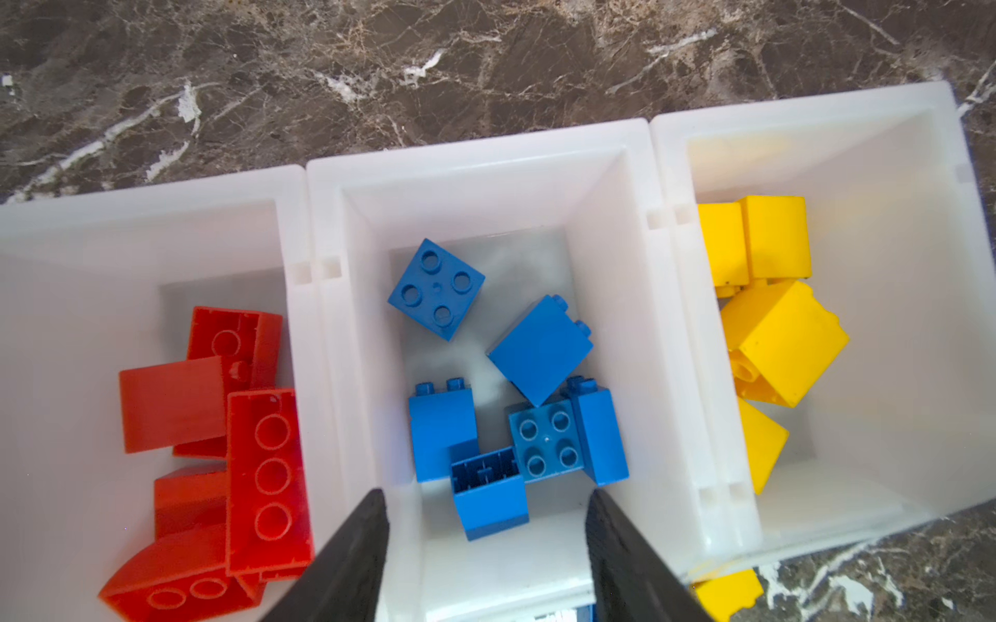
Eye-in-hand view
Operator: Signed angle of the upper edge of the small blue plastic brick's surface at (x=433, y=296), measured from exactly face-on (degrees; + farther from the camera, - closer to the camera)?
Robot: 7
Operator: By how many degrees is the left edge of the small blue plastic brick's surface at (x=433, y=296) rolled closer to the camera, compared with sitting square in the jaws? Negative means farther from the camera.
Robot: 2
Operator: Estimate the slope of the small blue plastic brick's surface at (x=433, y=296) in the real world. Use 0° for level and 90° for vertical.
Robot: 1°
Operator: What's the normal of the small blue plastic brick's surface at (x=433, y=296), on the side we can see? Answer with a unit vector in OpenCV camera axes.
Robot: [0.08, -0.08, -0.99]
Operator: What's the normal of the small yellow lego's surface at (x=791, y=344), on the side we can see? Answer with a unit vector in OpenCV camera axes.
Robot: [0.10, -0.09, -0.99]
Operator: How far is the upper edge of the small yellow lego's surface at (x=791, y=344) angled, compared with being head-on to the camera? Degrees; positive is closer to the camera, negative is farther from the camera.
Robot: -2
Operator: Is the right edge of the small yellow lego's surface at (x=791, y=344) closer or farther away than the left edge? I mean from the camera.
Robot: Farther away
